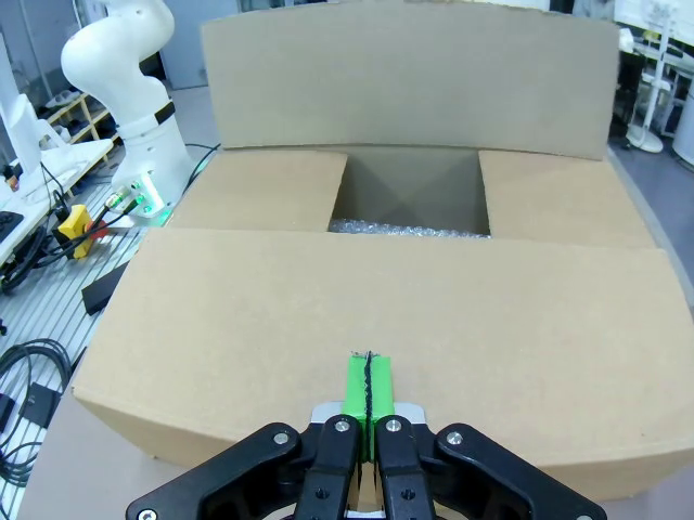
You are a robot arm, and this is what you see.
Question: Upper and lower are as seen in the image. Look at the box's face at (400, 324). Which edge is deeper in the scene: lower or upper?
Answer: the upper edge

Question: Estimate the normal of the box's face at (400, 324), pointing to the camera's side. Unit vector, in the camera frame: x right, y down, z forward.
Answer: x=-0.09, y=-0.64, z=-0.76

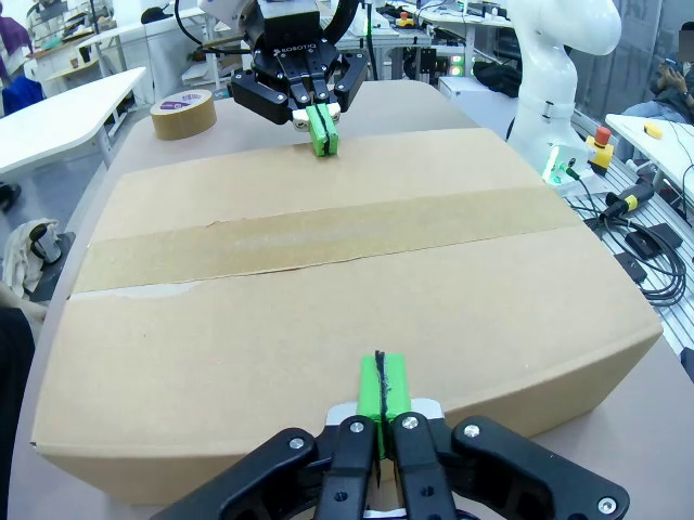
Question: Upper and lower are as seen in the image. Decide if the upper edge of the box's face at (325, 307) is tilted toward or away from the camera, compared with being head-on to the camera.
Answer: away from the camera

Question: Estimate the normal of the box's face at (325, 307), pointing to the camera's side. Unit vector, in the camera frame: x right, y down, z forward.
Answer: x=-0.02, y=-0.72, z=-0.70

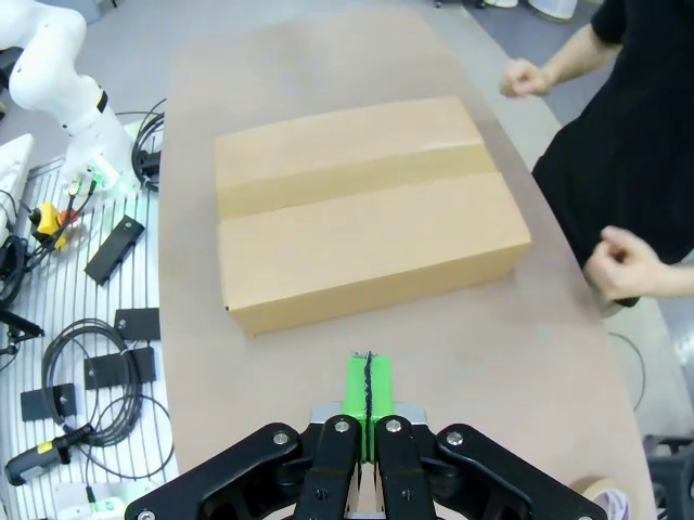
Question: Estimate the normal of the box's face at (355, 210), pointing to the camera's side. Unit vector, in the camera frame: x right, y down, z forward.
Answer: x=-0.03, y=-0.45, z=-0.89

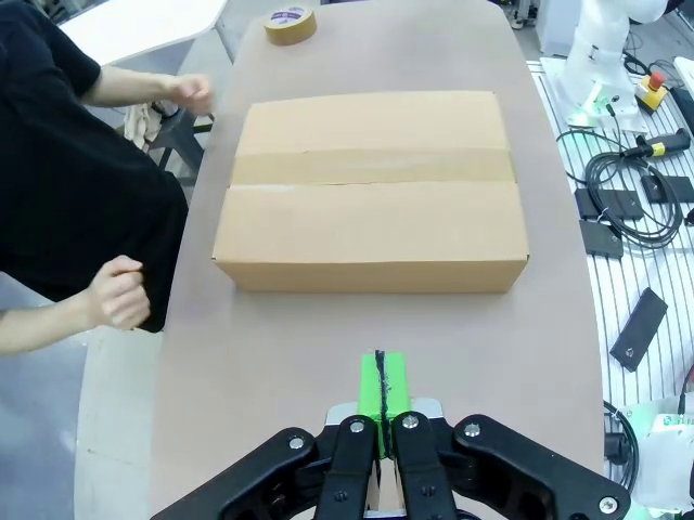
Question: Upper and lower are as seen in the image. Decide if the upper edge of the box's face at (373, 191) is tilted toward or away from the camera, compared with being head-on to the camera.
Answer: away from the camera

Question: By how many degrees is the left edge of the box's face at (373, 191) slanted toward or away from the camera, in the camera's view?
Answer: away from the camera by 5°

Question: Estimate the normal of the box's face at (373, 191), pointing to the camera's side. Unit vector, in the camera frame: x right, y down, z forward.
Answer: x=-0.14, y=-0.38, z=-0.91

